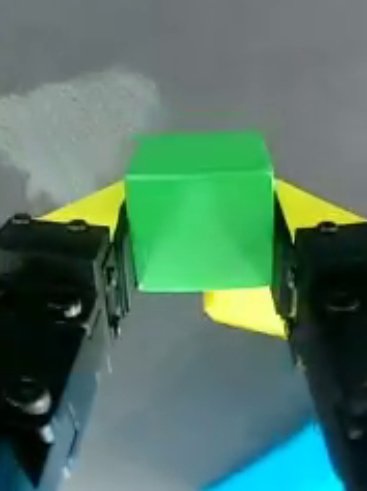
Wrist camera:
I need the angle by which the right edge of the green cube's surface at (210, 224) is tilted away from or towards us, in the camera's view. 0 degrees
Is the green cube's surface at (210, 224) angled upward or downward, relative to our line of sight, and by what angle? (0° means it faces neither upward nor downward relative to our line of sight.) 26 degrees downward
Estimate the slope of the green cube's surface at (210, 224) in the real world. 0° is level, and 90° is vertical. 3 degrees
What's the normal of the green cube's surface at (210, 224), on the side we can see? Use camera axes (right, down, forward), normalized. (-0.06, 0.48, -0.88)
